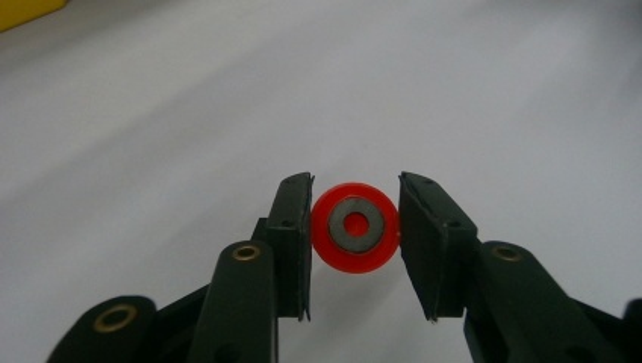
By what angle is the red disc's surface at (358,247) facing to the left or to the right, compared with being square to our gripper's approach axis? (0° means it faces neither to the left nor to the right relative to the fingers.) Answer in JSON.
{"direction": "left", "degrees": 6}
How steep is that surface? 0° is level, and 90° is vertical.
26°
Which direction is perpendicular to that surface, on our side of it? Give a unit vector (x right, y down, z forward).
(-0.10, -0.06, -0.99)
